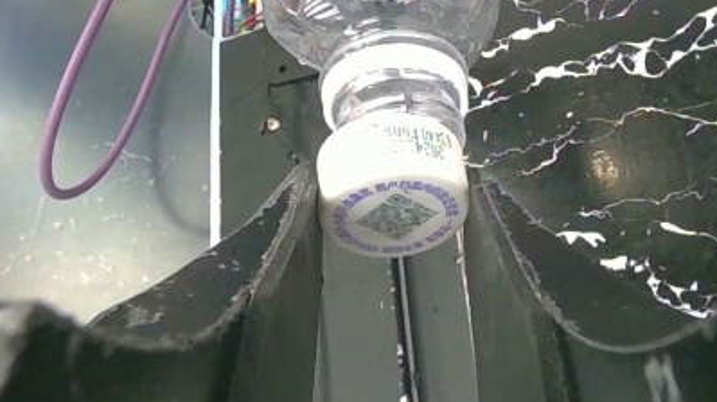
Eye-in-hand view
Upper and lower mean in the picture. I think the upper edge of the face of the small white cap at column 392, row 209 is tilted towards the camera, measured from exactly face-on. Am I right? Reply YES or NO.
YES
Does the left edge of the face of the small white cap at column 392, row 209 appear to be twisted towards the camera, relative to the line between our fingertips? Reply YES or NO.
YES
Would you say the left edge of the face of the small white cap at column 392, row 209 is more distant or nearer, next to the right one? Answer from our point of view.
nearer
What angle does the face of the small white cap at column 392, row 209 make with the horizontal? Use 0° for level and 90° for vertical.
74°
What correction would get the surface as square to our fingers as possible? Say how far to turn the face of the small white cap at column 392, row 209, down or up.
turn it down by 3°
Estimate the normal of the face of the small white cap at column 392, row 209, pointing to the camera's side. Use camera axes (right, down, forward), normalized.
(0.10, 0.82, -0.56)
